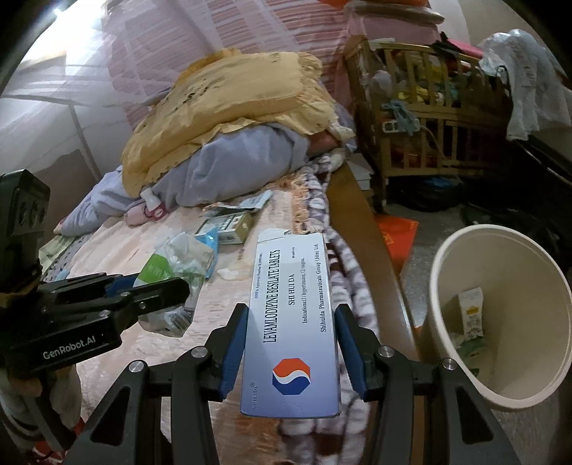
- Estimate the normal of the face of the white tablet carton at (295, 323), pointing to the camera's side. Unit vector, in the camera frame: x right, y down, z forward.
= [-0.24, -0.72, -0.65]
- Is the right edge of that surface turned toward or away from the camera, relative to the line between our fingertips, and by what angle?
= Toward by 14°.
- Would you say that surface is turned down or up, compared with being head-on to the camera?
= Up.
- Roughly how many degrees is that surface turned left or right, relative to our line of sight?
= Left by 13°.
